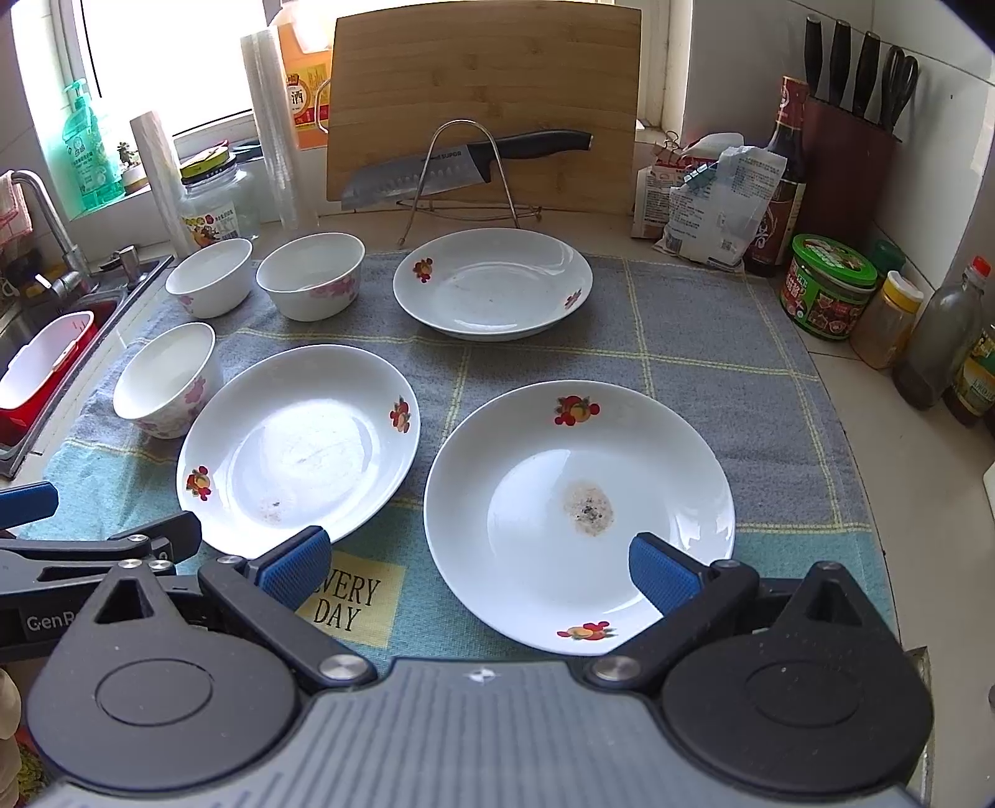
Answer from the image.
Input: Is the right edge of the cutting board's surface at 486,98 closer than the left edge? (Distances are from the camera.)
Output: Yes
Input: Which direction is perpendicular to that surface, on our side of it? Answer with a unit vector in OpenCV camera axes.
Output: [-0.20, 0.44, -0.88]
